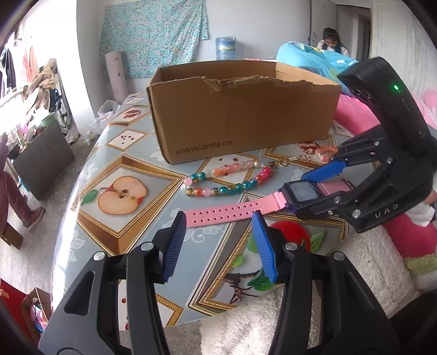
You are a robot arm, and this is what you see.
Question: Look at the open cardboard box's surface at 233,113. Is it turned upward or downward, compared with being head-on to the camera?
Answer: Down.

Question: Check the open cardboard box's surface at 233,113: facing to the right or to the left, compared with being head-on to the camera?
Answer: Right.

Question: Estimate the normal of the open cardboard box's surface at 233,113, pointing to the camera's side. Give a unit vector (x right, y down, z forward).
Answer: (0.26, 0.70, -0.67)

